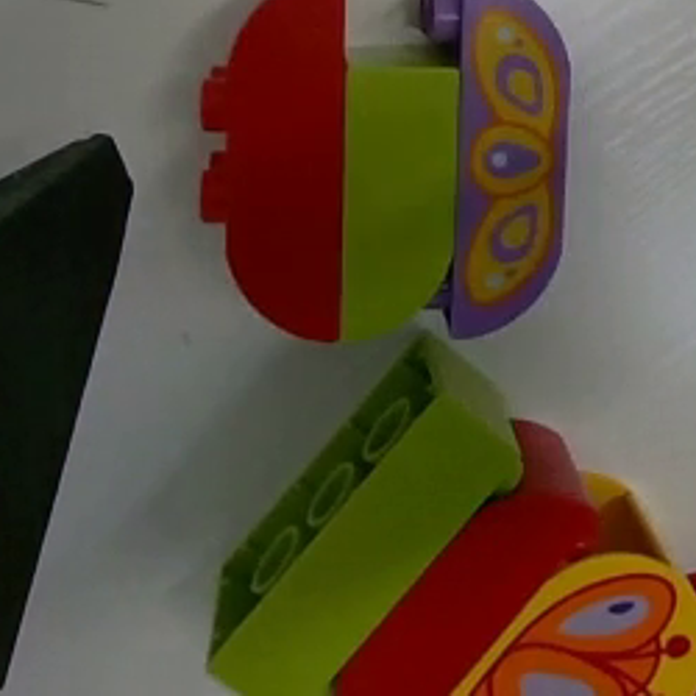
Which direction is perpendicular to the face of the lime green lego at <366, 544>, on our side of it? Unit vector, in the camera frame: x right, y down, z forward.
(0.02, 0.35, -0.94)
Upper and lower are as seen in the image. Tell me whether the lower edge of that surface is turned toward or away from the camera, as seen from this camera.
away
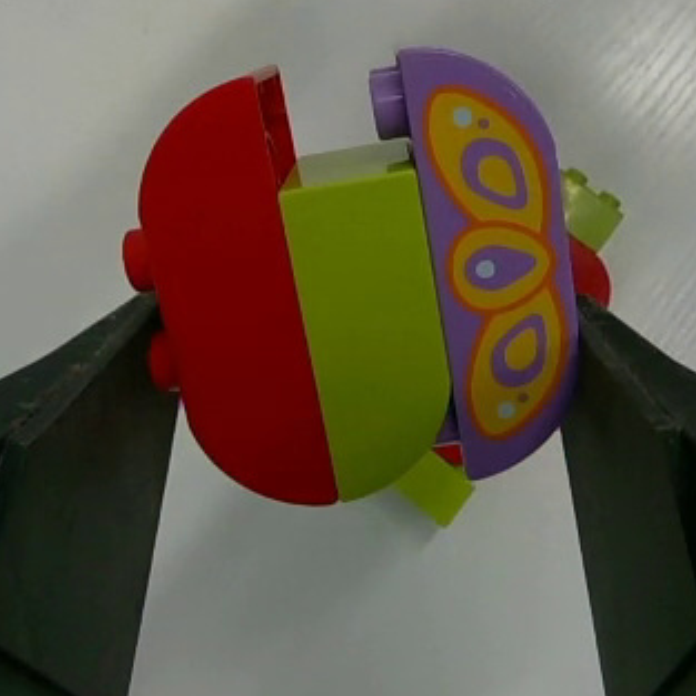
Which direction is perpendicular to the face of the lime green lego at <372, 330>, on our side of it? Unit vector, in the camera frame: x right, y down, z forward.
(-0.08, 0.38, -0.92)
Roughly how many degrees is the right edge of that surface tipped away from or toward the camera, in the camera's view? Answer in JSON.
{"direction": "toward", "degrees": 3}
